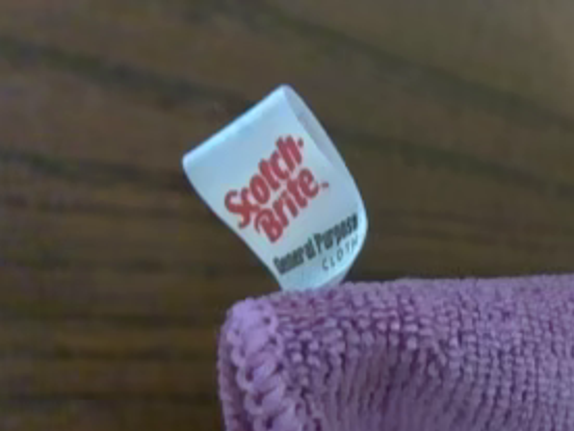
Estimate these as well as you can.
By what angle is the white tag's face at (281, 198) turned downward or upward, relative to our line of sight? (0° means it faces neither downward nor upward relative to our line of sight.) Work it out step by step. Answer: Normal (right, down, forward): (0.10, -0.17, -0.98)
Result: 11 degrees upward.
